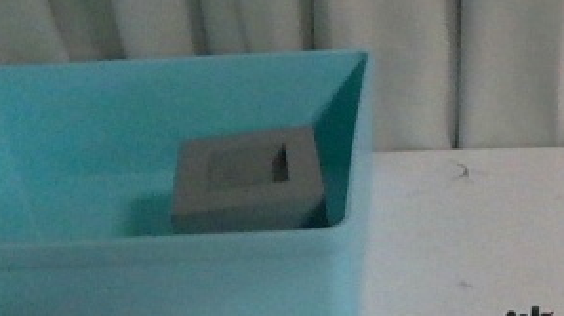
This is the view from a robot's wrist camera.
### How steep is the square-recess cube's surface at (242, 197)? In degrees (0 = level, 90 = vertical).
2°.

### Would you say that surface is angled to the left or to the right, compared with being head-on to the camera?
To the left.

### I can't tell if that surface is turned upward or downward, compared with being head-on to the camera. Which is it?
Upward.

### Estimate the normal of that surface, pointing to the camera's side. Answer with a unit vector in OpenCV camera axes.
x=-0.09, y=-0.85, z=-0.52

